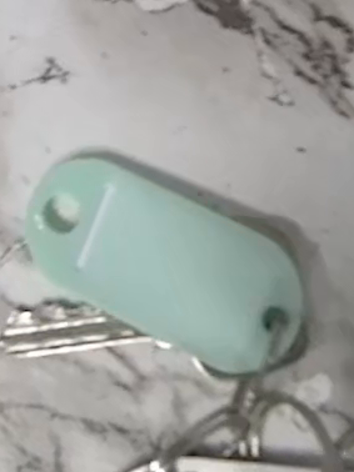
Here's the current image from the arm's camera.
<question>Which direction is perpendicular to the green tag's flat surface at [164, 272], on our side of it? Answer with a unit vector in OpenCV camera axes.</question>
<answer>[-0.11, 0.14, -0.98]</answer>
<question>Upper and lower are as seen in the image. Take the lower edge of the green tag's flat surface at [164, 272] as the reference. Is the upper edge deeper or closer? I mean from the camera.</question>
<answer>closer</answer>
